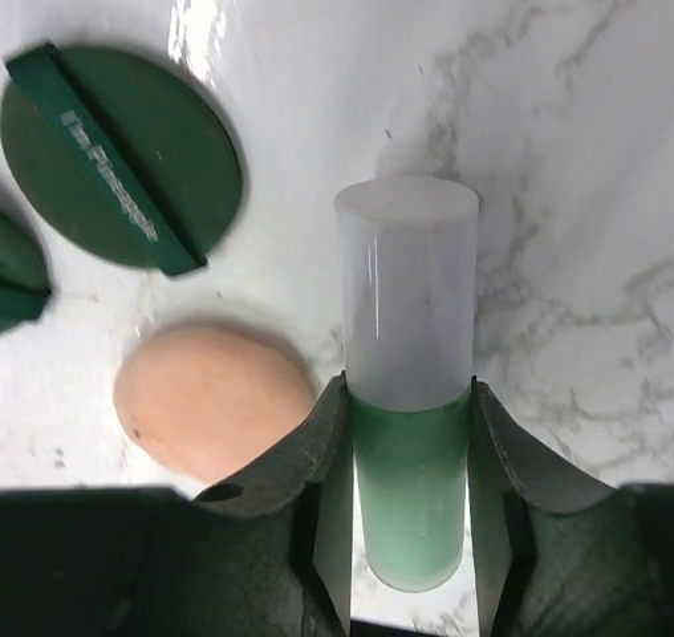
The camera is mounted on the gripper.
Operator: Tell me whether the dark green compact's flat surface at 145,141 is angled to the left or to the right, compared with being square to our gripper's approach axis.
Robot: to the right
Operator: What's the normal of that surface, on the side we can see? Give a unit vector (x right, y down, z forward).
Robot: (0.13, 0.38, -0.92)
